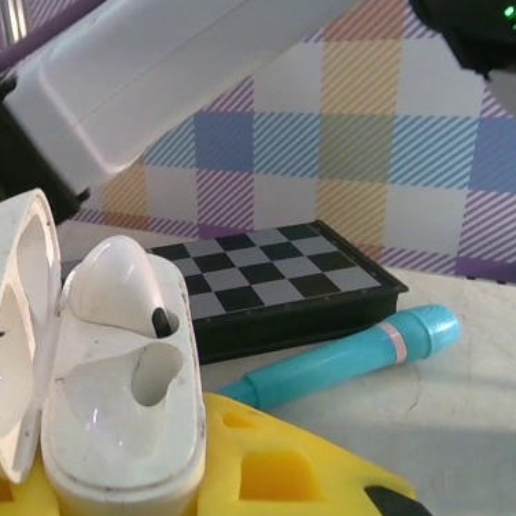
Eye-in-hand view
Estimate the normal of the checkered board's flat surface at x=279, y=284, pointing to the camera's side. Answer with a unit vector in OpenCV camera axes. (0.01, -0.88, -0.47)
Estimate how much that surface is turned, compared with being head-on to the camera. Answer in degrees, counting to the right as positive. 3
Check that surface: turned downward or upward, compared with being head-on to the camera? Up
